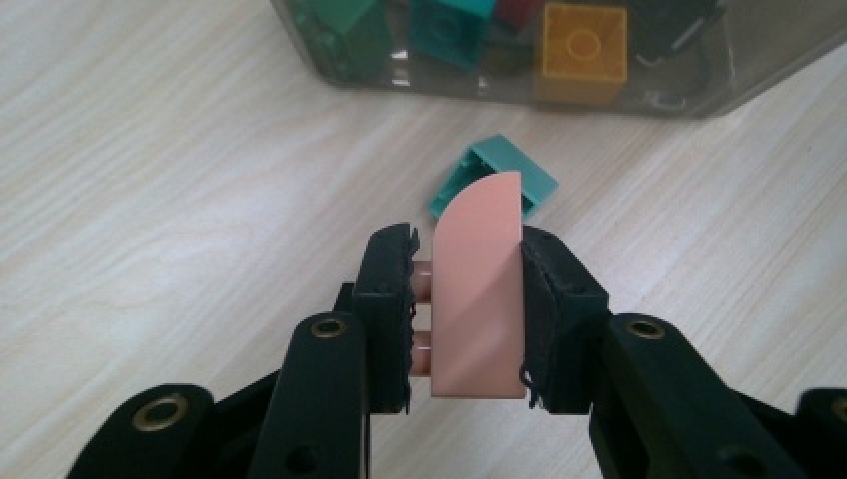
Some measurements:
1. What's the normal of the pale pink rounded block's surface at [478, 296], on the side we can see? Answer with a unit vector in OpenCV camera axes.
x=-0.08, y=-0.24, z=-0.97
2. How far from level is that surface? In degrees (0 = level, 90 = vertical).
6°
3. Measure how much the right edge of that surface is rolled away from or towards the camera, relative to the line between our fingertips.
5° towards the camera
